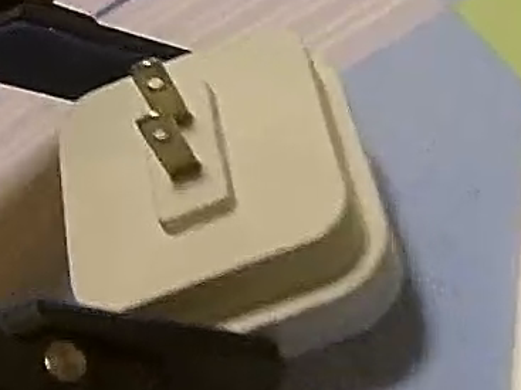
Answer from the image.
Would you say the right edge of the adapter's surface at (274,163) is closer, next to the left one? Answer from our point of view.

yes

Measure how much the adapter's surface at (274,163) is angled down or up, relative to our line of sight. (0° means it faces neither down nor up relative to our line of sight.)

37° up

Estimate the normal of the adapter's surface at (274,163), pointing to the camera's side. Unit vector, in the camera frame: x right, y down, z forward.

[-0.26, -0.56, -0.79]

